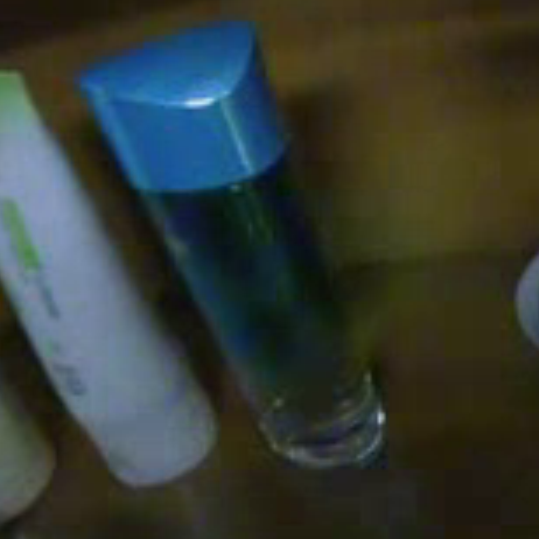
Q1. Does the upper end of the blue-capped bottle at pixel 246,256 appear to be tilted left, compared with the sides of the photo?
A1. yep

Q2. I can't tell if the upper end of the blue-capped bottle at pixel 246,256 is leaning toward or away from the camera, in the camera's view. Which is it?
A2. toward

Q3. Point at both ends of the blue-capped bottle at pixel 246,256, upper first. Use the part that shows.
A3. 161,37 and 342,477

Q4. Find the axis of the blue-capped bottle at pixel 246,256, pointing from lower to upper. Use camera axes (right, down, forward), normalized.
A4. [-0.28, -0.77, -0.57]

